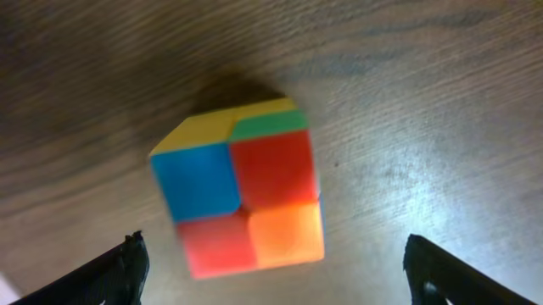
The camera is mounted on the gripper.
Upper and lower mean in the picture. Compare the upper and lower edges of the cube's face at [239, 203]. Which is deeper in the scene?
Lower.
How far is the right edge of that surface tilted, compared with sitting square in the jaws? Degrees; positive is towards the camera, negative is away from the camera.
-1
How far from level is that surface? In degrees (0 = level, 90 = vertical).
2 degrees.
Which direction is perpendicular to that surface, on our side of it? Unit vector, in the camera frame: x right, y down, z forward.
[0.03, 0.31, -0.95]
